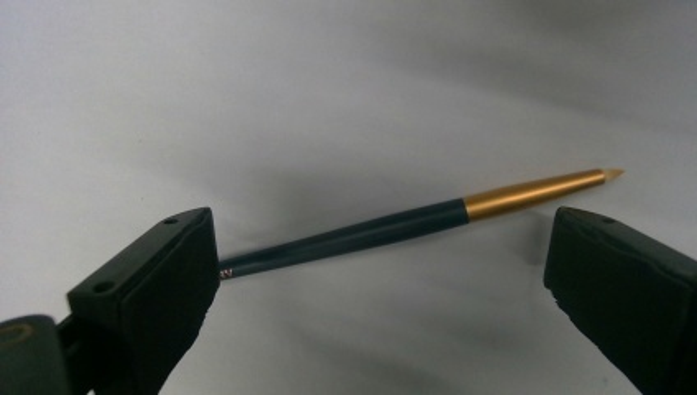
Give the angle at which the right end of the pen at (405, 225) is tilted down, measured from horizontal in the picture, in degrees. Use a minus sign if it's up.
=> -14
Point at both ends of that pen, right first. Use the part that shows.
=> (620, 170) and (220, 272)
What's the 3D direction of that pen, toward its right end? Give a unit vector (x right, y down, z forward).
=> [0.94, -0.26, -0.20]
